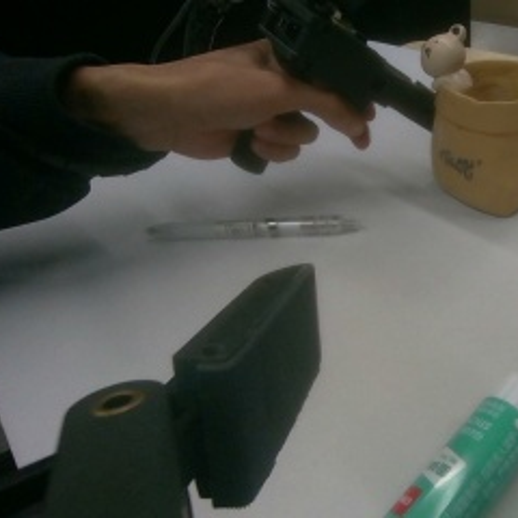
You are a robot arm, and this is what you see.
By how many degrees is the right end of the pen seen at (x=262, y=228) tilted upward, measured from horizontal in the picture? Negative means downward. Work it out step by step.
Ends: right (x=361, y=223); left (x=147, y=234)
Result: 3
